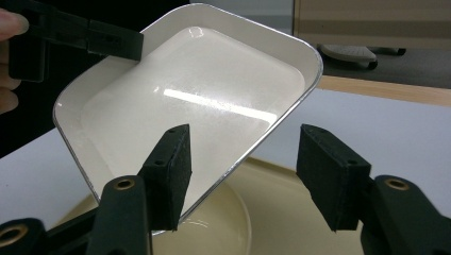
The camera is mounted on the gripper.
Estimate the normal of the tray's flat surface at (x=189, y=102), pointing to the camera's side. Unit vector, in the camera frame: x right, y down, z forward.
(-0.15, -0.47, -0.87)
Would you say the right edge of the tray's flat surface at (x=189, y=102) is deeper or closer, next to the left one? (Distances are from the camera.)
Closer
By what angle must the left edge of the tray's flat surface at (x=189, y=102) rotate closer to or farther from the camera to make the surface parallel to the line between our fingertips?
Turn it closer to the camera by 9 degrees
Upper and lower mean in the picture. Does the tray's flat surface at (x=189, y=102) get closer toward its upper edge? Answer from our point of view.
No
